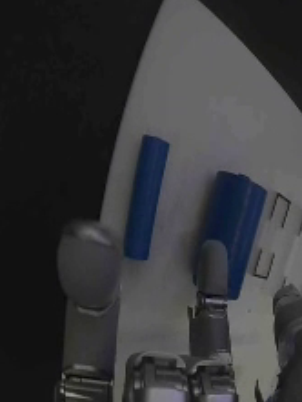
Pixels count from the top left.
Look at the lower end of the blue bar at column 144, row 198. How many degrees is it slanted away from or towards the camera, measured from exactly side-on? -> Away by 1°.
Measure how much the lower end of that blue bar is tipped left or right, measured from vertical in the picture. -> Left by 11°.
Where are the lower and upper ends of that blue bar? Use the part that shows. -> column 134, row 259 and column 157, row 137
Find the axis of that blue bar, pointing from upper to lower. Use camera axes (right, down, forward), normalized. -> x=-0.23, y=0.97, z=0.02
